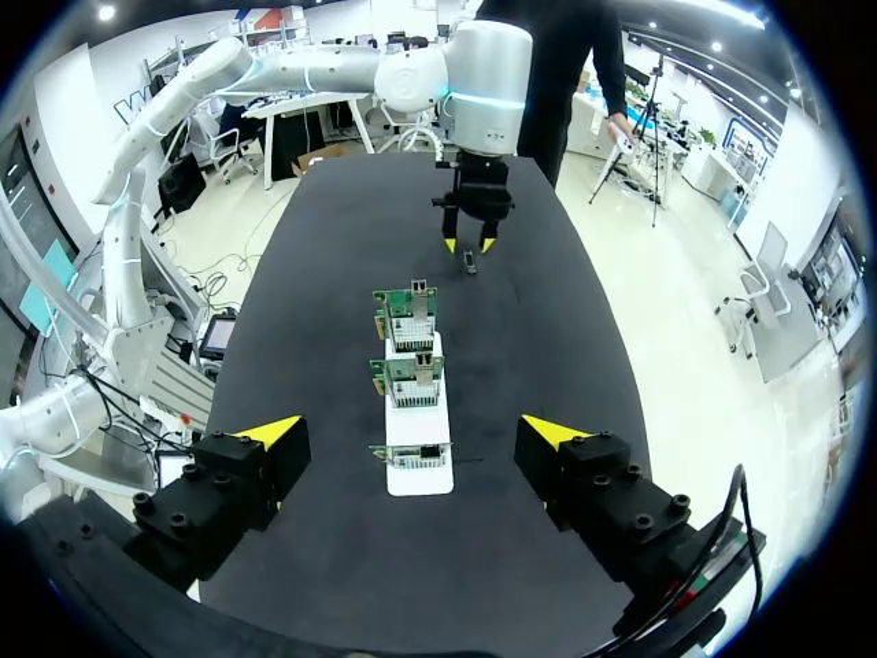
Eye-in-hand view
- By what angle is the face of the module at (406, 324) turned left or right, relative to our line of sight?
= Right by 2°.
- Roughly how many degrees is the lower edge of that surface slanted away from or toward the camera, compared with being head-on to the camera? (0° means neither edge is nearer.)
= Away from the camera by 58°.
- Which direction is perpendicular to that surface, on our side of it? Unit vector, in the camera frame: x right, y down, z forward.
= [0.08, 0.86, -0.51]
